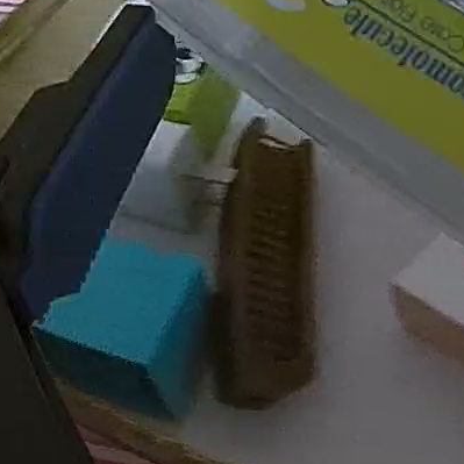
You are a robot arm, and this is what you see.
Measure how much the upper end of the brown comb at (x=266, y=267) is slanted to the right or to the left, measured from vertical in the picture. to the right by 4°
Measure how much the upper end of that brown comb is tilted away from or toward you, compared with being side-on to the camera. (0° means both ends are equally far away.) away from me by 31°
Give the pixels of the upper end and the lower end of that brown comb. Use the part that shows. (x=279, y=122) and (x=256, y=410)
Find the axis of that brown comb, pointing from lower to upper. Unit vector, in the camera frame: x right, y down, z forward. [0.13, -0.84, 0.53]
